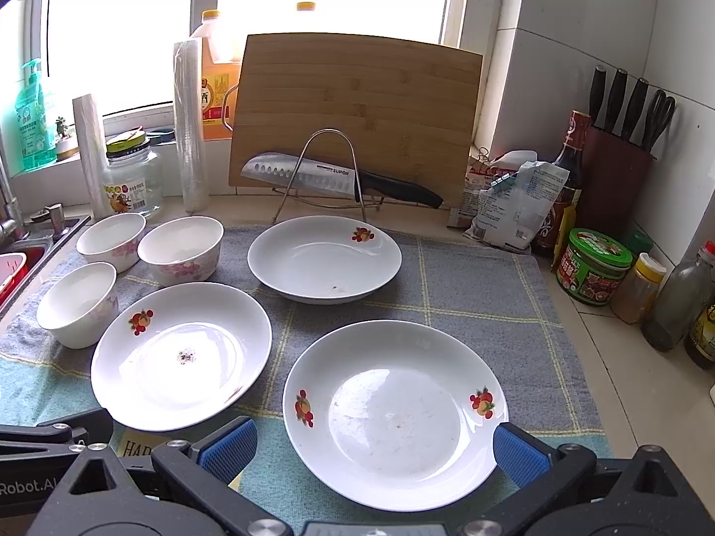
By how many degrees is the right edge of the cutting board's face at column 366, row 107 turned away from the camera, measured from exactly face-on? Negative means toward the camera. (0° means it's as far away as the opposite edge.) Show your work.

Normal (right, down, forward): [-0.04, 0.26, -0.96]
Result: -1

